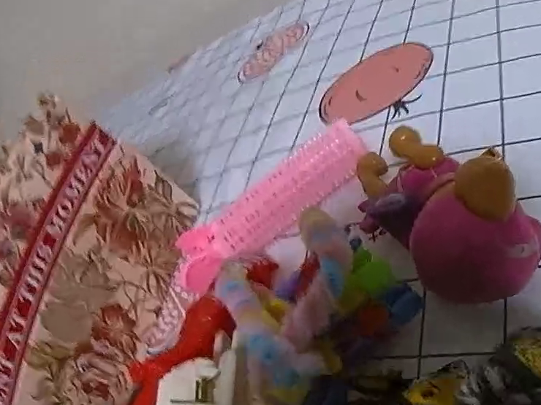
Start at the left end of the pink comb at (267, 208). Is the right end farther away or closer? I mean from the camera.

Closer

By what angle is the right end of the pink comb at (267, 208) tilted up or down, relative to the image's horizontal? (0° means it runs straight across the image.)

36° up

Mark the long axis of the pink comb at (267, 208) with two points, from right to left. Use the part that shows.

(364, 143) and (176, 279)

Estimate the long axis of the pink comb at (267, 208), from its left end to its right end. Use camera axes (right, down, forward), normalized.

[0.81, -0.56, -0.19]

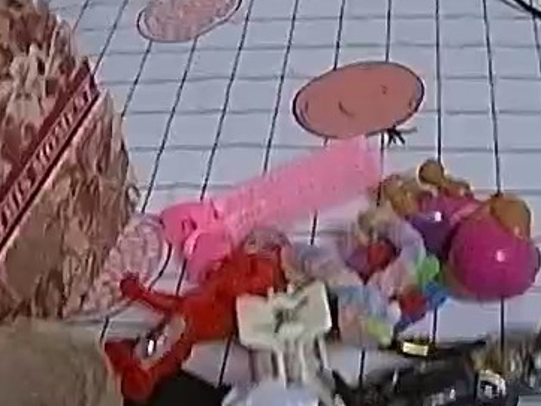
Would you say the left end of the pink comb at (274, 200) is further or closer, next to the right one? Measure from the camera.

Closer

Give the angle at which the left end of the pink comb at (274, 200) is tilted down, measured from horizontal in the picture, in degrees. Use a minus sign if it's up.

24

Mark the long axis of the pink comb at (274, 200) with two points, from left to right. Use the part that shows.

(168, 246) and (380, 153)

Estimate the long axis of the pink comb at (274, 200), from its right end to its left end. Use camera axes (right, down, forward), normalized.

[-0.88, 0.39, -0.27]

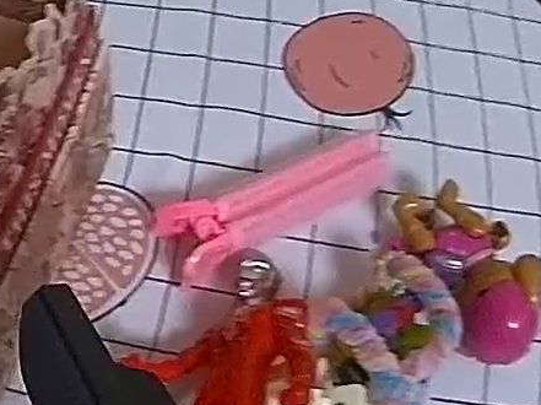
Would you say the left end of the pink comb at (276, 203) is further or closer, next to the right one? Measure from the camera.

Closer

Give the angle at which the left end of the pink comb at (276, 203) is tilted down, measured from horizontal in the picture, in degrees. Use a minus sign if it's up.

25

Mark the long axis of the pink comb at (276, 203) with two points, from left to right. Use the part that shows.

(163, 253) and (385, 148)

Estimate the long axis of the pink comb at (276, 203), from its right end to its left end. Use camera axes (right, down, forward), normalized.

[-0.86, 0.36, -0.36]

